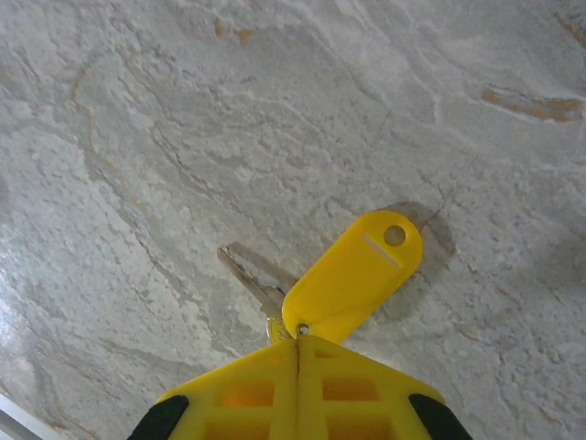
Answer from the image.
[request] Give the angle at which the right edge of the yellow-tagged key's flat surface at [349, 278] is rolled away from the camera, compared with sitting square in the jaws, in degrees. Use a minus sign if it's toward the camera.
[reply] -7
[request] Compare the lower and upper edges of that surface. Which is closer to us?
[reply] the upper edge
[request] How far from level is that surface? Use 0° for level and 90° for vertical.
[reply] 6 degrees
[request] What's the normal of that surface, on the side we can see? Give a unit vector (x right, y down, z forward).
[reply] x=-0.12, y=0.14, z=-0.98
